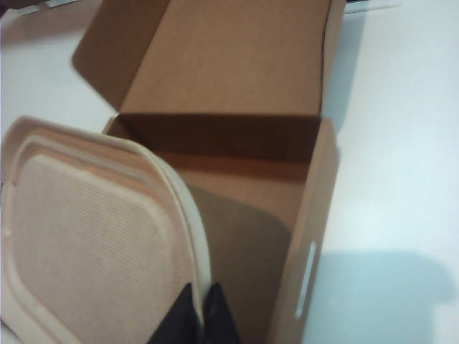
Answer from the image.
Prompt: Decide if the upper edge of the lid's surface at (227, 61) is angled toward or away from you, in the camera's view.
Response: away

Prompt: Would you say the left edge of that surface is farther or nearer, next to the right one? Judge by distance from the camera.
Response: farther

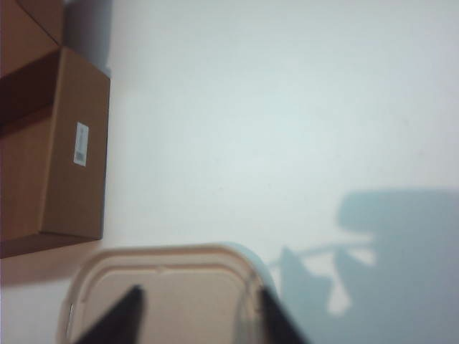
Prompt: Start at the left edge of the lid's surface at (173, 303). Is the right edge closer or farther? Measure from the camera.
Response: closer

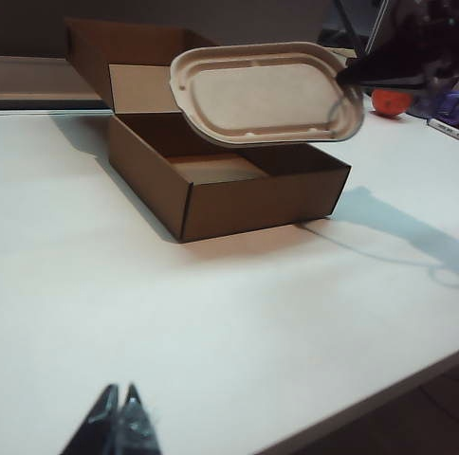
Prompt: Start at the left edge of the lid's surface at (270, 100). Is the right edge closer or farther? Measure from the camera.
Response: farther

